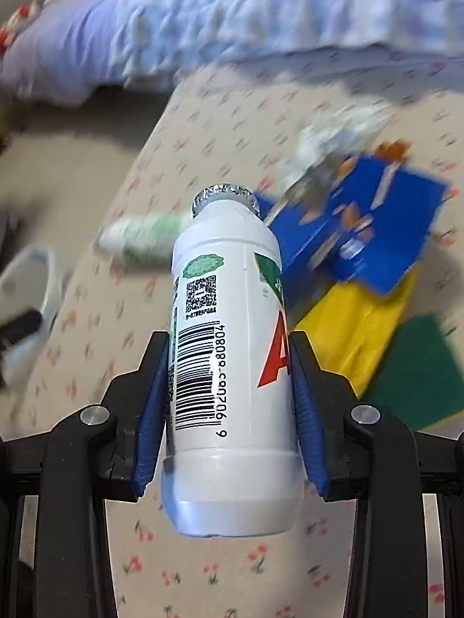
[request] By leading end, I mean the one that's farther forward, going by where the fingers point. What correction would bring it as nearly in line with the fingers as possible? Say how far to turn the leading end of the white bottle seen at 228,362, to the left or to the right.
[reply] Turn it 4 degrees to the right.
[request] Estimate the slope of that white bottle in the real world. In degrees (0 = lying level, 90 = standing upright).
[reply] 3 degrees.
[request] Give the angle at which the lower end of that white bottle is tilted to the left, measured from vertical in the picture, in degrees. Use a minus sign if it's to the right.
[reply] -3
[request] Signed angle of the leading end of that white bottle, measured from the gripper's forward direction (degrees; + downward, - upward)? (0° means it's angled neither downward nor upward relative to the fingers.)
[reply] -36
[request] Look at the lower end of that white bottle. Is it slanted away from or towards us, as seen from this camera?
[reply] Towards us.
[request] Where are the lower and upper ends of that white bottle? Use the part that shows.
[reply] 238,536 and 219,184
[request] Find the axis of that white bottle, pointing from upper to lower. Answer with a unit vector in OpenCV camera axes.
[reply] x=0.05, y=0.87, z=-0.49
